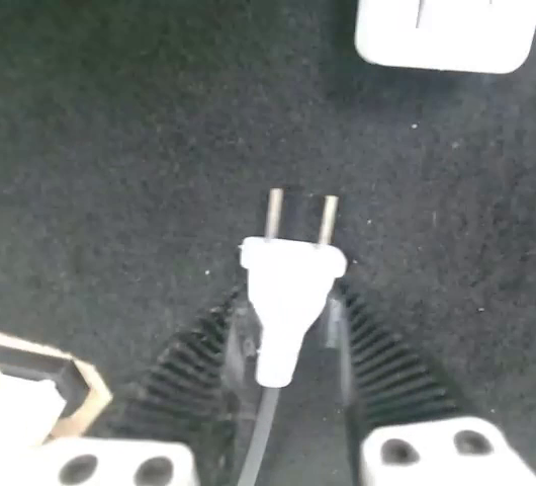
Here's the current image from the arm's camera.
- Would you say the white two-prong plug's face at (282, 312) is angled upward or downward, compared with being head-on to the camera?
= downward
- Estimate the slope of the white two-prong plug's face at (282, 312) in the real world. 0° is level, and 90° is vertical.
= 9 degrees
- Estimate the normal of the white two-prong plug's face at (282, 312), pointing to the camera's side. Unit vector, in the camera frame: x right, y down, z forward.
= (-0.02, 0.30, -0.95)
